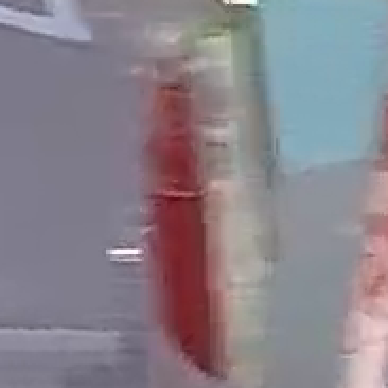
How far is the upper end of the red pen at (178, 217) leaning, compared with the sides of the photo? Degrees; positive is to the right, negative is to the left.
-4
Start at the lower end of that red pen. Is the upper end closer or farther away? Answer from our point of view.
closer
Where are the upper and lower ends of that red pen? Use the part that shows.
(167, 56) and (190, 378)
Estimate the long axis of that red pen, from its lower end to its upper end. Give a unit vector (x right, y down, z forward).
x=-0.05, y=-0.86, z=-0.51
